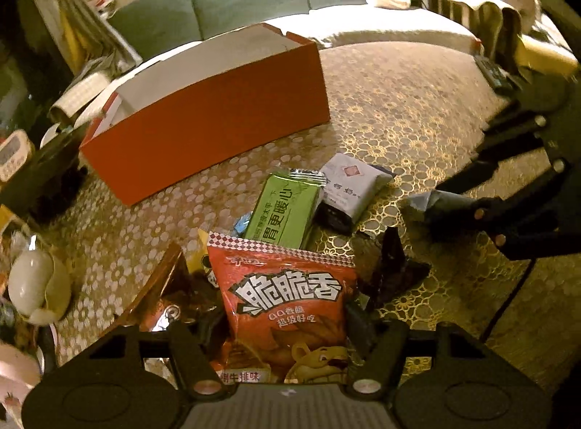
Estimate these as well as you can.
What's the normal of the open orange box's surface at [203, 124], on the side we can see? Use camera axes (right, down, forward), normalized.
[0.33, 0.74, -0.58]
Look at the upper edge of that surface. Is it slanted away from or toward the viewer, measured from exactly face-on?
toward
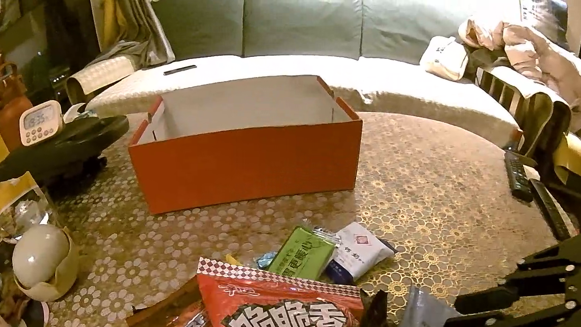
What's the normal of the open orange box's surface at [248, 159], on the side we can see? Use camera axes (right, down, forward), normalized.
[0.16, 0.57, -0.81]
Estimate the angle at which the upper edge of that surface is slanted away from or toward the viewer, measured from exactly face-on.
toward by 34 degrees
